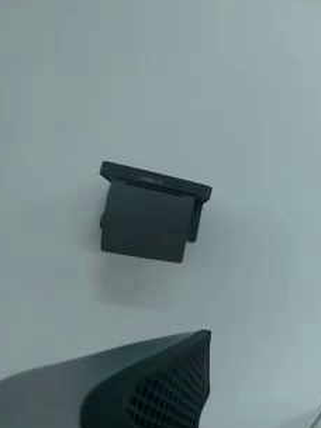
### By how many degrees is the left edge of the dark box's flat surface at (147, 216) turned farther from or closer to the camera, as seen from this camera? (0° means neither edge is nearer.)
8° farther

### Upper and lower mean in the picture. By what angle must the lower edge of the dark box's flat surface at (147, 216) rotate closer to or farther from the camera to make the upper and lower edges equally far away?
Turn it 2° closer to the camera

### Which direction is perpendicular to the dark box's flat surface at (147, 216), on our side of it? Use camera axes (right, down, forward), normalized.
(-0.08, 0.03, -1.00)

